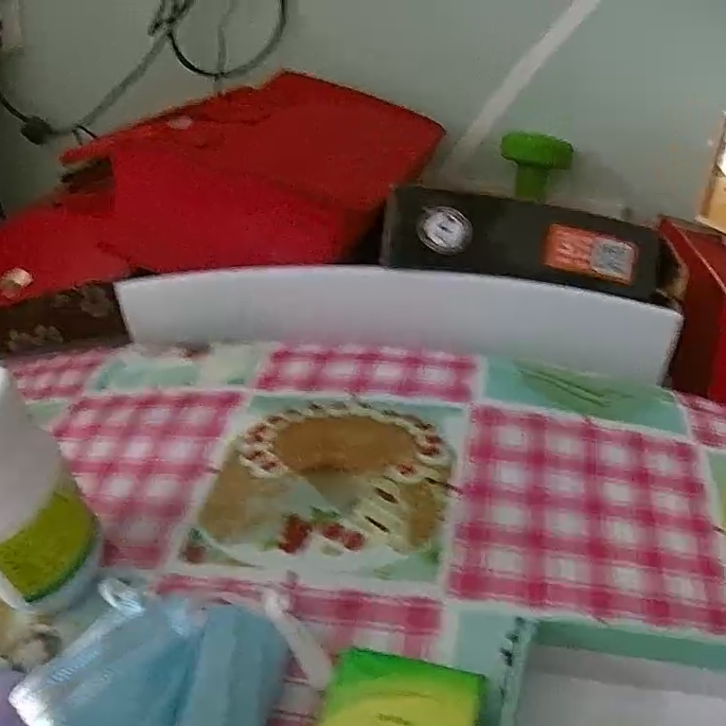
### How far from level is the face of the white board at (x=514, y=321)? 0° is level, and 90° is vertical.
78 deg

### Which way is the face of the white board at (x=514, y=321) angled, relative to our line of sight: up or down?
down

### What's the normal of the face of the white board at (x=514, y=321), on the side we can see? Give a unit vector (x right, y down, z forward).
(-0.21, 0.32, -0.92)

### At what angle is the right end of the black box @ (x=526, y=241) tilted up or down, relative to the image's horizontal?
down by 10 deg

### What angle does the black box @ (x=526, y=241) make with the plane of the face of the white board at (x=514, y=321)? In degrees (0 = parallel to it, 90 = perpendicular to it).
7 deg

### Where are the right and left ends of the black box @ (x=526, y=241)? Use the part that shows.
(x=670, y=275) and (x=380, y=225)

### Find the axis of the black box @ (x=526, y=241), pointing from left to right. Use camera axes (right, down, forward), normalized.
(0.99, 0.07, -0.08)

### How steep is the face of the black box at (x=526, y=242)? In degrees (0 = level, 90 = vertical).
70 deg

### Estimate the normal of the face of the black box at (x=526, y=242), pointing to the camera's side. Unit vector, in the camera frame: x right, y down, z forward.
(-0.09, 0.19, -0.98)

